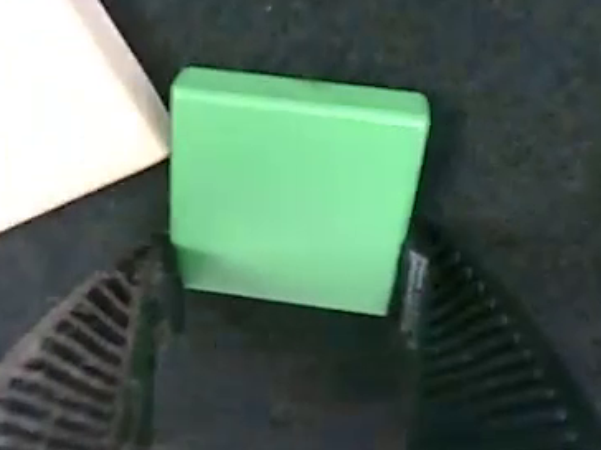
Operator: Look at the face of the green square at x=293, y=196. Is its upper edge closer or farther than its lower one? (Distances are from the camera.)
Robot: Closer
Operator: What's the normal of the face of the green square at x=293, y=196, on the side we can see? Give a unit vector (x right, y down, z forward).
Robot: [-0.09, 0.60, -0.79]
